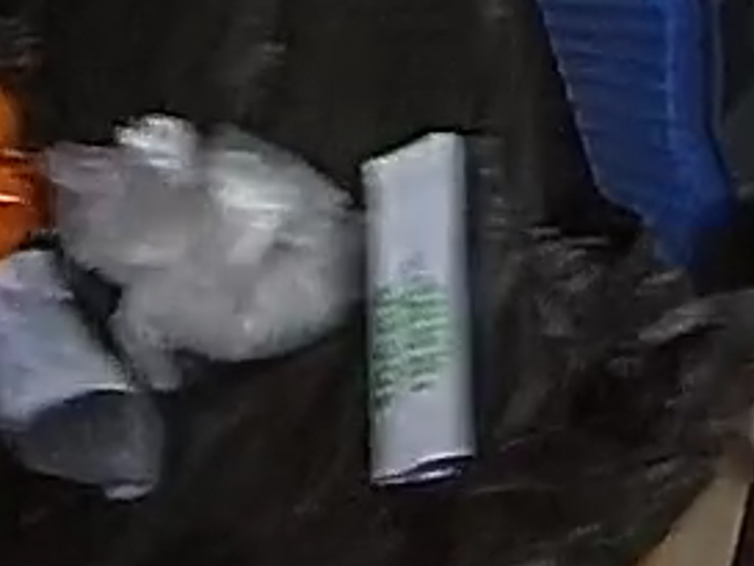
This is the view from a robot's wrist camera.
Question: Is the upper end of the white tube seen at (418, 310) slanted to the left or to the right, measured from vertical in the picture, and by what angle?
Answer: 0°

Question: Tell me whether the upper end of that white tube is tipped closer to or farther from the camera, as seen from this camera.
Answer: farther

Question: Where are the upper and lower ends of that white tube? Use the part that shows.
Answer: (416, 136) and (418, 482)

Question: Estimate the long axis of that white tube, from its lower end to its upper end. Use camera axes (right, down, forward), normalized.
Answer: x=-0.01, y=-0.91, z=0.41

